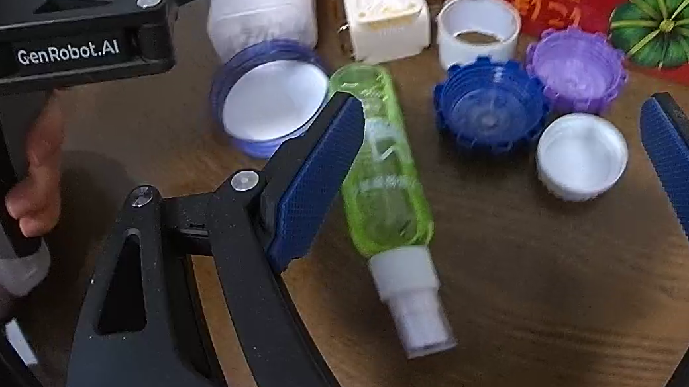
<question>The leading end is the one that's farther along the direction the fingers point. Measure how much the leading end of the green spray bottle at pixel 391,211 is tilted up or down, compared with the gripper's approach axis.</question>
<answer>27 deg up</answer>
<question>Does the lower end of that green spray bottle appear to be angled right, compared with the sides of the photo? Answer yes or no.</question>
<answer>yes</answer>
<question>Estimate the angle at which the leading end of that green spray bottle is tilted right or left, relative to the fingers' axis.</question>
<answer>18 deg left</answer>
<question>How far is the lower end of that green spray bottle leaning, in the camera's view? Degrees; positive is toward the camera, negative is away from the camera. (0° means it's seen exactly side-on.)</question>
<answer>21</answer>
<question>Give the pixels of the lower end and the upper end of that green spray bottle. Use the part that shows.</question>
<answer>424,356 and 372,62</answer>
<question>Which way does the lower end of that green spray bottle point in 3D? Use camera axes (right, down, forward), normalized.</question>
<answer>(0.06, 0.93, -0.37)</answer>
